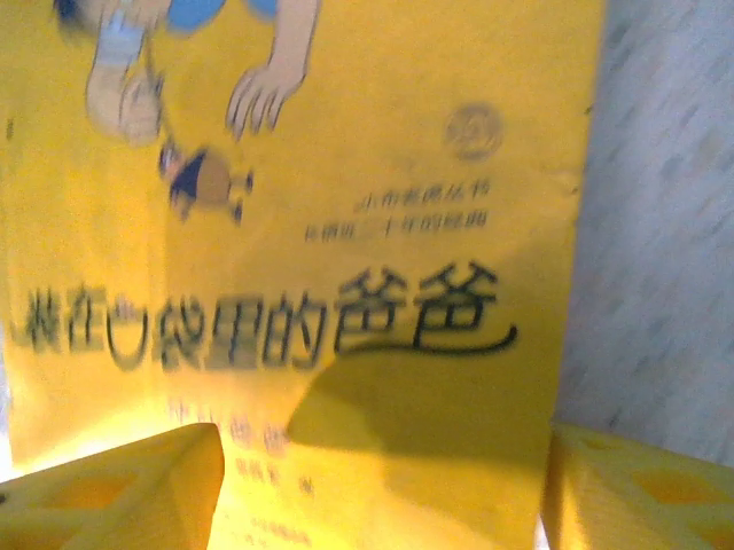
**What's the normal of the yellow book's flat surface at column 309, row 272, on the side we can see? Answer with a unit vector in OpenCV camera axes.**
(-0.34, 0.08, -0.94)

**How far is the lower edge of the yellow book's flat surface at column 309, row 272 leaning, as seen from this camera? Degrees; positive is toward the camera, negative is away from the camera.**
-5

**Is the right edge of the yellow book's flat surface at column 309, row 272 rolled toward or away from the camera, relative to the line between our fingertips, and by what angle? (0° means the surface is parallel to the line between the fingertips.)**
Toward by 19 deg

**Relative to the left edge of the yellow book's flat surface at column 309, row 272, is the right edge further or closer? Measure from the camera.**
Closer

